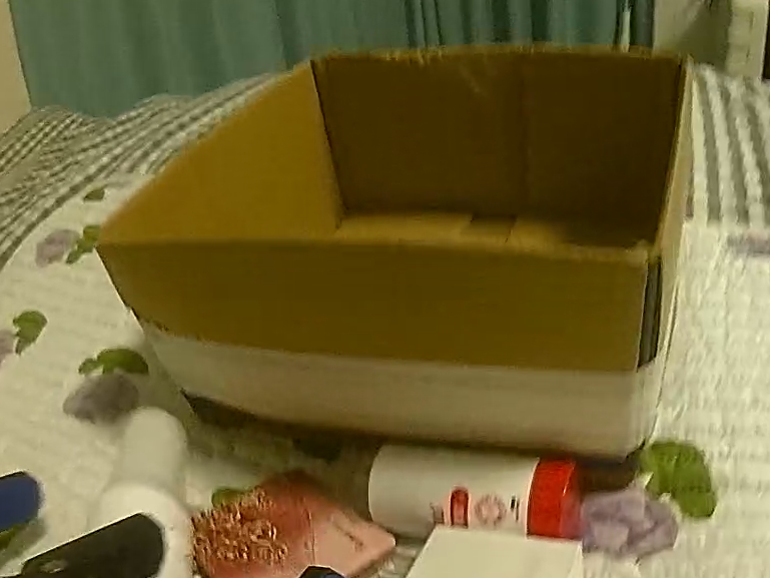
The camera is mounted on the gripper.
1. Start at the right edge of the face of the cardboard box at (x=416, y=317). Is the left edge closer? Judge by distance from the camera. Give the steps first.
Normal (right, down, forward): x=-0.36, y=0.59, z=-0.72
Result: no
